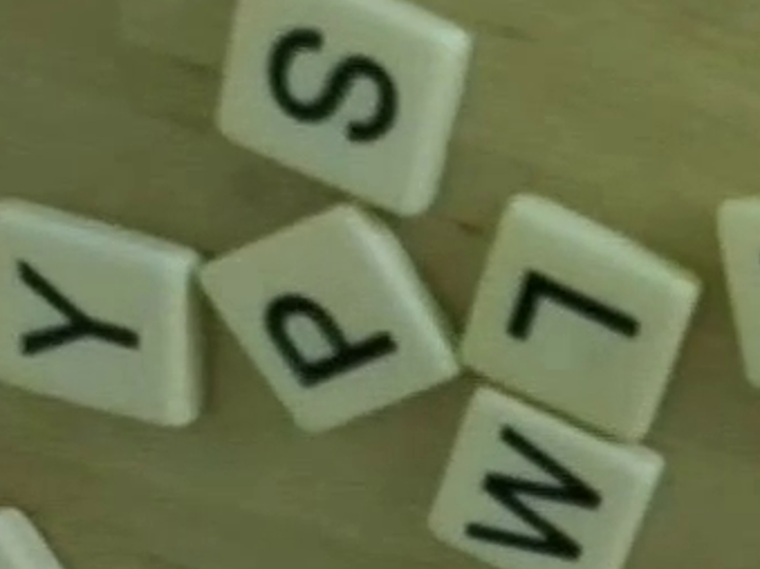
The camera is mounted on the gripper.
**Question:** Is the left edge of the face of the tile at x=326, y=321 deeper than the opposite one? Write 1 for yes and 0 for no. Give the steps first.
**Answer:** Normal (right, down, forward): [-0.48, 0.28, -0.83]
Result: 1

